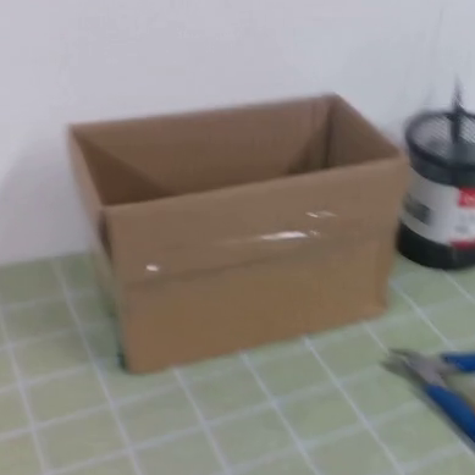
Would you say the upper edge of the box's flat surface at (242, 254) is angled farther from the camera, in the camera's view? no
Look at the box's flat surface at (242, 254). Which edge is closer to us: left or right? left
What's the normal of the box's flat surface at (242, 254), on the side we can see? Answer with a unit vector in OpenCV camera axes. [0.29, 0.59, -0.75]
